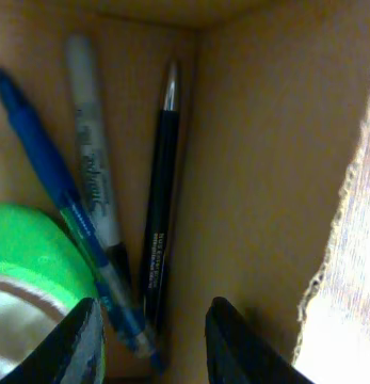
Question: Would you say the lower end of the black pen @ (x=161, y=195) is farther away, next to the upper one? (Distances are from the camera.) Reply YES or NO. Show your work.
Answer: Ends: lower (x=148, y=330); upper (x=173, y=62)
Axis, upper to lower (right, down, forward): x=-0.11, y=0.95, z=0.28
Result: YES

